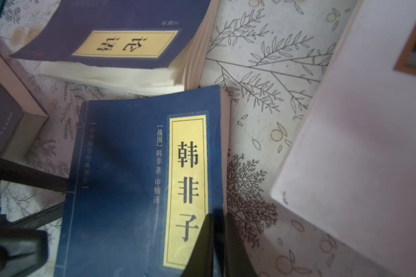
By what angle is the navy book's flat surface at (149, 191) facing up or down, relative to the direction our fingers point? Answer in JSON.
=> {"direction": "up", "degrees": 36}
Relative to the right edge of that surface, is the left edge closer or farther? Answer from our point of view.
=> Farther
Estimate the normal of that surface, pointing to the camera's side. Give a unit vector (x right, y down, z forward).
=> (-0.36, -0.13, -0.92)
